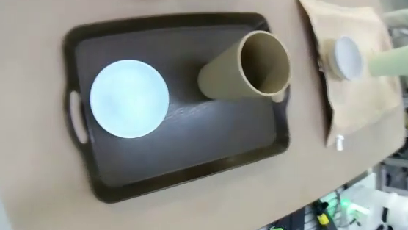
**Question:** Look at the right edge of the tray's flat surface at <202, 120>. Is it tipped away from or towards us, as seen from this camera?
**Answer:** away from us

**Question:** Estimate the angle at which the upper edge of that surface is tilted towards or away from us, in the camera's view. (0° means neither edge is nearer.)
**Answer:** 1° away from us

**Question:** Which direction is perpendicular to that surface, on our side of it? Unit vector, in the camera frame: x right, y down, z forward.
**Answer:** x=0.39, y=-0.04, z=-0.92

